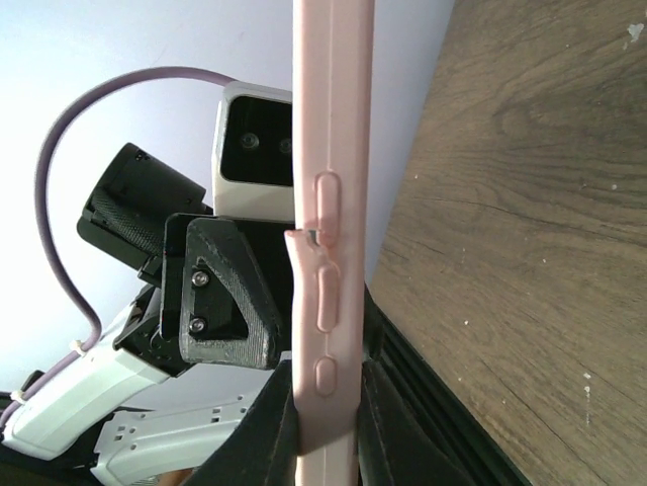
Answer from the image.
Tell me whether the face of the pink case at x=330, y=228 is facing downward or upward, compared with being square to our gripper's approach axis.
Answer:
Up.
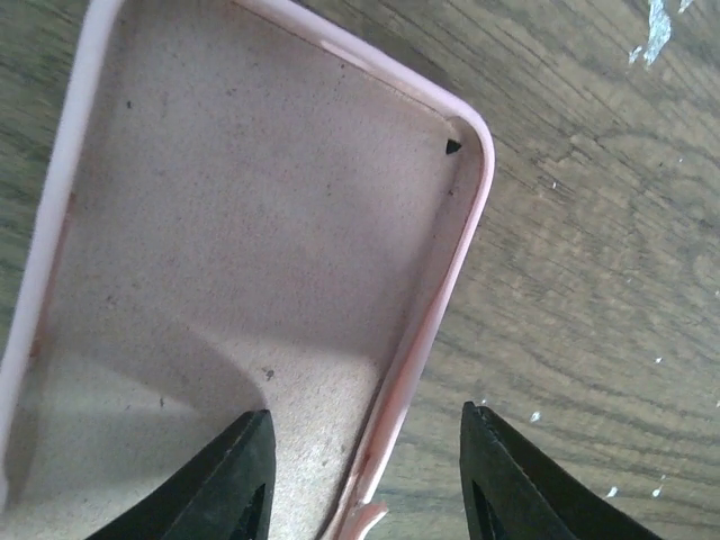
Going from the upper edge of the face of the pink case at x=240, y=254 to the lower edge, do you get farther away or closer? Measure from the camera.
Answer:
Farther away.
